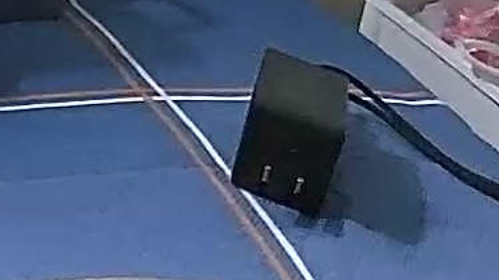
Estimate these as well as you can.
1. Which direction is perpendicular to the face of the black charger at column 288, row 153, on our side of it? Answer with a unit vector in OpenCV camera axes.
(-0.07, 0.39, -0.92)
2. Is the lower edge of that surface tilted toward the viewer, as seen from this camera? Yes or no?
no
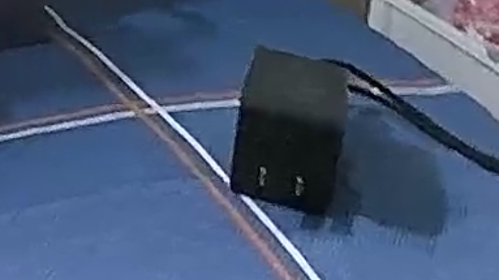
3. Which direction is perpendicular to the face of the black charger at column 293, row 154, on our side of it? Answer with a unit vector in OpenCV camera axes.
(-0.07, 0.40, -0.91)
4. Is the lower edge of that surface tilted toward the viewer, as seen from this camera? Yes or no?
no
